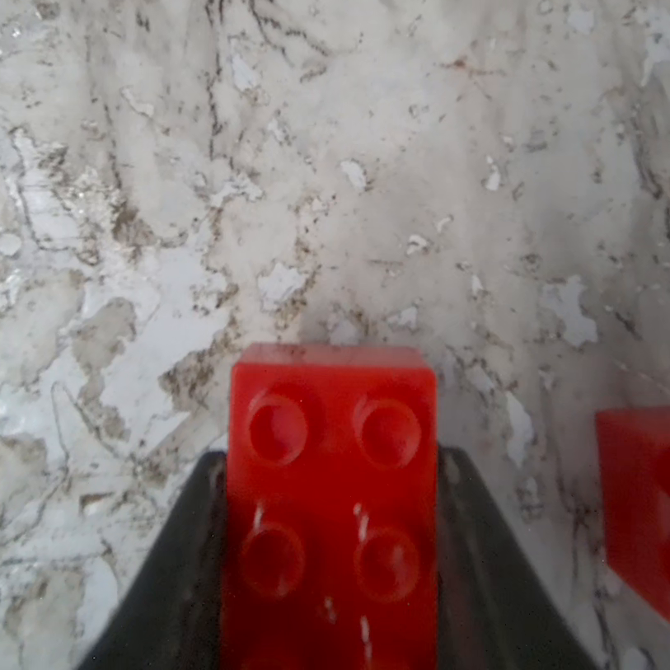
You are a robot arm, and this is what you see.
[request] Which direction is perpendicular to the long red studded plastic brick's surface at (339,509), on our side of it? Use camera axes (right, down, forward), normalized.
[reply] [0.02, 0.11, -0.99]
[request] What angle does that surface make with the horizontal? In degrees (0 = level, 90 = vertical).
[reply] 6 deg
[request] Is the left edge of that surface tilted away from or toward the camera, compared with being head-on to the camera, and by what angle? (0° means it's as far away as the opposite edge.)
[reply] Toward by 1 deg
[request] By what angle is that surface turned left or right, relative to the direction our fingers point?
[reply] Left by 1 deg
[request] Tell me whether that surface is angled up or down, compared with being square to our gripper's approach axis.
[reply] Up
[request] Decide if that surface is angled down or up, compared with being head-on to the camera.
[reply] Down
